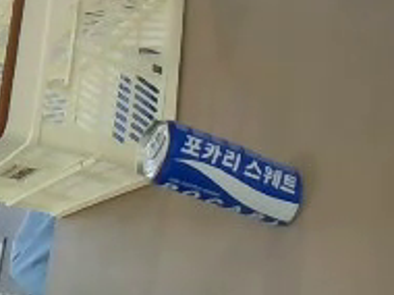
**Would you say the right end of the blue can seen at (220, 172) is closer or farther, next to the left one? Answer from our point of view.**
Farther

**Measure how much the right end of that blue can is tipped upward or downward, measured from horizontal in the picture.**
19 degrees downward

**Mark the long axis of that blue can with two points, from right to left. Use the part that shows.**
(300, 201) and (140, 146)

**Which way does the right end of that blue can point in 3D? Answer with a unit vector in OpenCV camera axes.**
x=0.88, y=0.27, z=0.39

